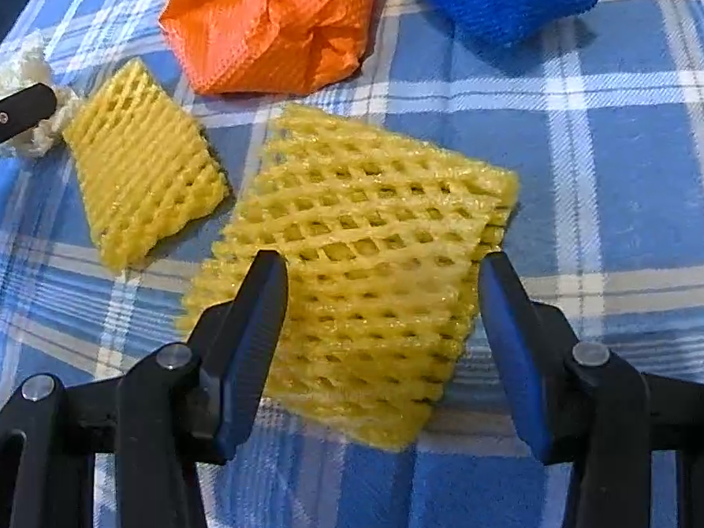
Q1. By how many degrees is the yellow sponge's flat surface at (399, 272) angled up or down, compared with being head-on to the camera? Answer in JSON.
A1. {"direction": "up", "degrees": 10}

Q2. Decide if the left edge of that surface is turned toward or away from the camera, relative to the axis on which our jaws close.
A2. Away.

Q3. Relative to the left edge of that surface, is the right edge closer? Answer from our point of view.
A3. Yes.

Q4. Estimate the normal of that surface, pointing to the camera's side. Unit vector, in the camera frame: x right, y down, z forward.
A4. x=-0.24, y=-0.19, z=-0.95

